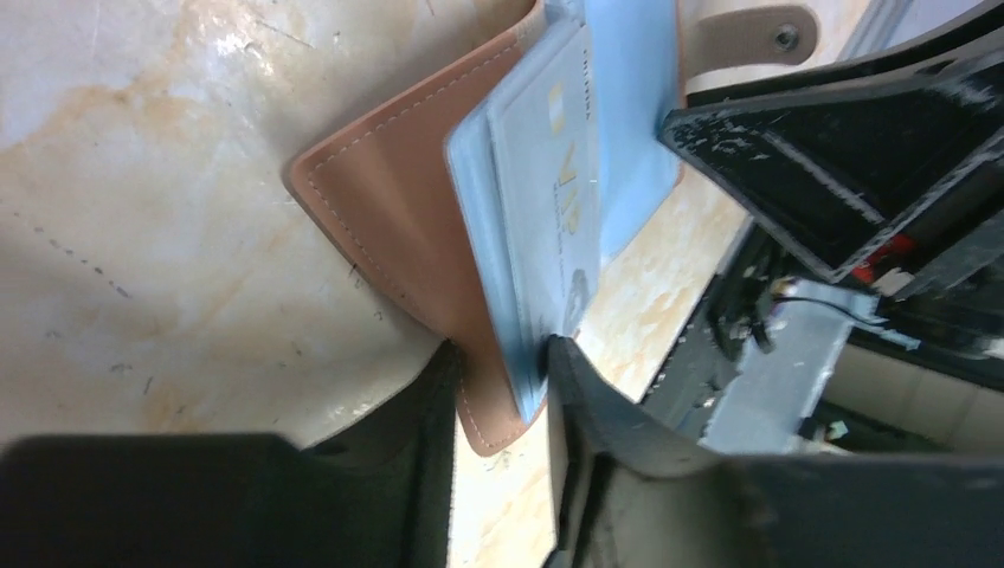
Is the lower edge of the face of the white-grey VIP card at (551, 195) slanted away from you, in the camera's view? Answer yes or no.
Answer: yes
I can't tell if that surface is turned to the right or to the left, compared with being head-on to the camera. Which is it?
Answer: right
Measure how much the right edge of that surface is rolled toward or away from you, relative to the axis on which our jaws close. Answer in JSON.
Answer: {"direction": "away", "degrees": 61}
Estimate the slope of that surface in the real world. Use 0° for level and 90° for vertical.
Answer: 15 degrees
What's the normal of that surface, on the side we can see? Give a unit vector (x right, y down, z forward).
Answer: [0.86, 0.21, -0.46]
